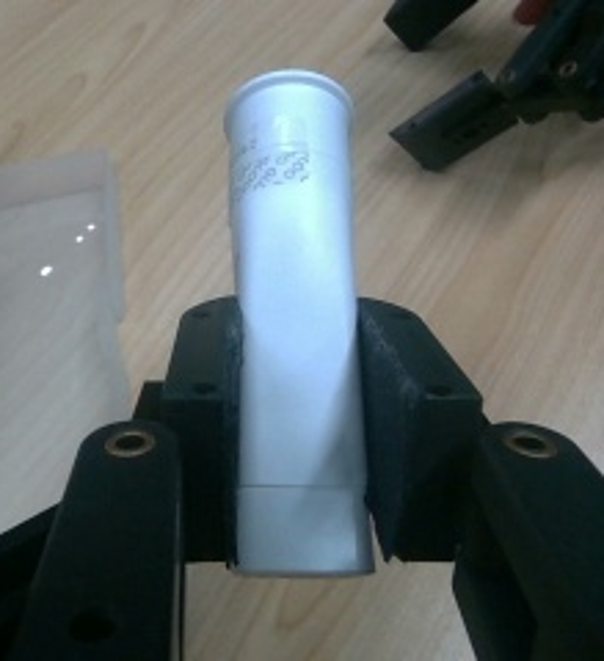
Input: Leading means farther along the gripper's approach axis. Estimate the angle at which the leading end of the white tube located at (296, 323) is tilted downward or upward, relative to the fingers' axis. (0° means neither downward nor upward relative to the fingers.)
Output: 53 degrees up
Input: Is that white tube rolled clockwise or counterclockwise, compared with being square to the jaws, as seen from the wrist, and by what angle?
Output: 2 degrees CCW
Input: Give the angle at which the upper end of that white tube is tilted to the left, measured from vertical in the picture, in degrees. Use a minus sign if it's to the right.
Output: 3
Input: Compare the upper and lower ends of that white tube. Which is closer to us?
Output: Lower
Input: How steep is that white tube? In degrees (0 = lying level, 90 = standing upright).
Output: 14 degrees
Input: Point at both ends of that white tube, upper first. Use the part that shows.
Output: (282, 70) and (310, 574)
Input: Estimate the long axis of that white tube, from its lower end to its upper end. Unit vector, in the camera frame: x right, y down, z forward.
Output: x=-0.05, y=-0.95, z=0.32
